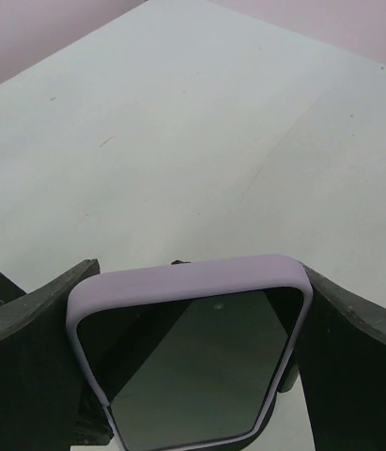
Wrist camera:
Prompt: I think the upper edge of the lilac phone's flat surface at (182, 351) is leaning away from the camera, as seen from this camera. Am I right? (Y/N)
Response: N

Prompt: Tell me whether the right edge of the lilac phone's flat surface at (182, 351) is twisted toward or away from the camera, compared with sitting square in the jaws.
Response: Away from the camera.

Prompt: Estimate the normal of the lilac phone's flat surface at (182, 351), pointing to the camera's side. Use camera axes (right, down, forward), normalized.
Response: (0.17, 0.67, -0.72)

